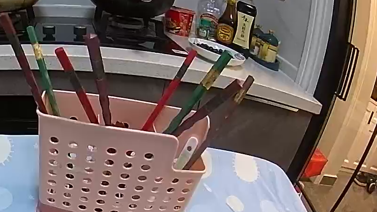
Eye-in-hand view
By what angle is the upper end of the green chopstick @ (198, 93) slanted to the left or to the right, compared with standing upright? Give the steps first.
Ends: upper (229, 52); lower (166, 135)
Axis, lower to upper (right, down, forward): (0.61, -0.73, -0.29)
Up: (0.28, -0.88, -0.38)
Result: 21 deg right
